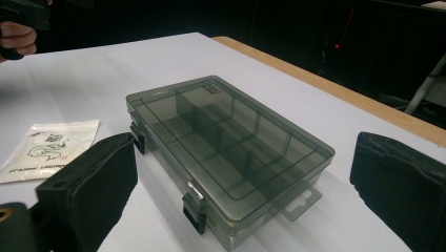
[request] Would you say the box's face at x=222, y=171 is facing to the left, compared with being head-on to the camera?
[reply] no
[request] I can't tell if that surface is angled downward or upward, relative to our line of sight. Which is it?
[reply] upward
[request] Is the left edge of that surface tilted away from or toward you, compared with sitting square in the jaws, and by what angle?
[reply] toward me by 9 deg
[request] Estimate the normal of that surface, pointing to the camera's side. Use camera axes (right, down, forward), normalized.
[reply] (0.16, -0.84, -0.52)
